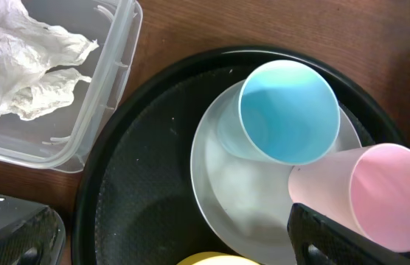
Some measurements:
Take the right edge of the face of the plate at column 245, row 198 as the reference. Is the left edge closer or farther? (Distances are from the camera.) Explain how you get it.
Normal (right, down, forward): x=0.29, y=-0.16, z=-0.94
Result: Closer.

